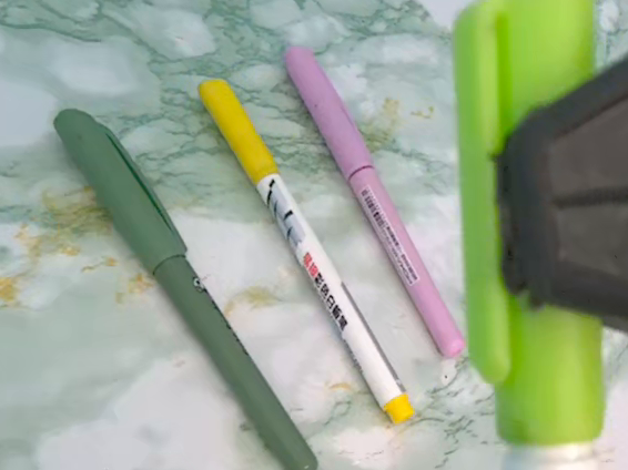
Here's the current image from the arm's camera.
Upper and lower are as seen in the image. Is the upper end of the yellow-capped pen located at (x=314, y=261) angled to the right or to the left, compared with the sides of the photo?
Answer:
To the left
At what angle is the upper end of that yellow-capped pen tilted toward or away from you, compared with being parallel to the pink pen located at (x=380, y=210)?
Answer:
1° toward me
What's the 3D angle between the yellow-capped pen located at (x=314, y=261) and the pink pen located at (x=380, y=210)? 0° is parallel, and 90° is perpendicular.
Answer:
3°
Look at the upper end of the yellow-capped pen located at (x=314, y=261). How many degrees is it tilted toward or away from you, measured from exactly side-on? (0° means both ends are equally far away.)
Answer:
22° away from me
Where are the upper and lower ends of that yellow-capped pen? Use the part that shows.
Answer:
(x=209, y=79) and (x=406, y=420)
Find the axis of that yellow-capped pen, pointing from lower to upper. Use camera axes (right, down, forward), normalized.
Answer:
x=-0.47, y=-0.80, z=0.38
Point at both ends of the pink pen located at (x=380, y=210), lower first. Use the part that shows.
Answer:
(x=457, y=356) and (x=293, y=45)
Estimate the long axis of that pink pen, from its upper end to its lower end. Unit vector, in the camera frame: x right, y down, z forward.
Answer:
x=0.43, y=0.82, z=-0.39
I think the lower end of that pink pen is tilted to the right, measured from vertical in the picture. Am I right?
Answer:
Yes
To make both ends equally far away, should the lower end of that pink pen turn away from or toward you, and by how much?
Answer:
Turn it 23° away from me
